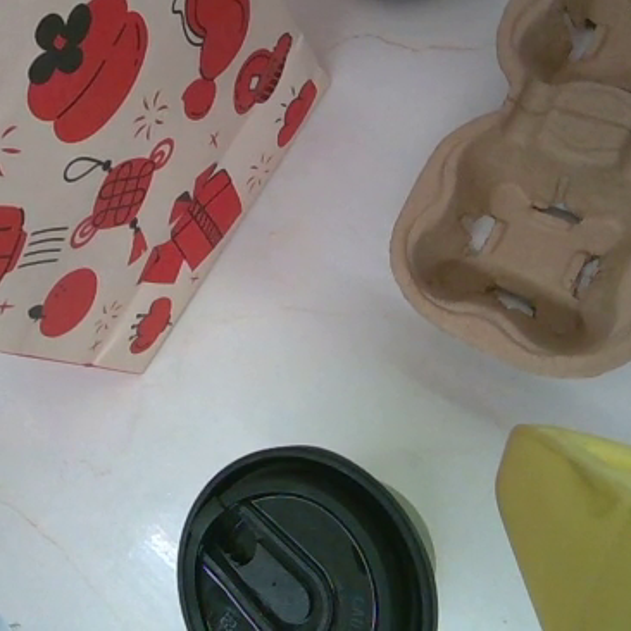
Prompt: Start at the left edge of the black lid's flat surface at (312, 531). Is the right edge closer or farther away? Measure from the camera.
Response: Closer

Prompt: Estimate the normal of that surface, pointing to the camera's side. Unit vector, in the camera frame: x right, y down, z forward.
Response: [-0.24, -0.19, -0.95]

